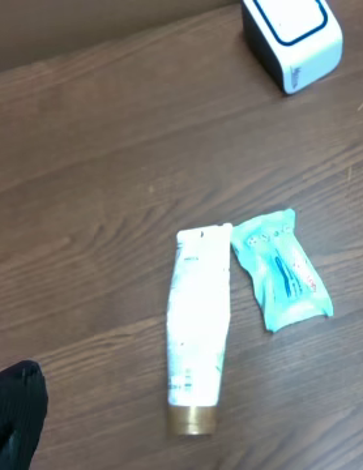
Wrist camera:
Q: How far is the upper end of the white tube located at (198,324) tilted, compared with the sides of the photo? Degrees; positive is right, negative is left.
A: 3
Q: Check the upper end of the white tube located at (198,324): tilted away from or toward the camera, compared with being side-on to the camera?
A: away from the camera
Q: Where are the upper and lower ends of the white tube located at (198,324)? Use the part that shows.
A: (204,223) and (192,434)
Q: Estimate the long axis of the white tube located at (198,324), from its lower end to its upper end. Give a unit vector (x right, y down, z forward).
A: (0.07, -0.92, 0.38)
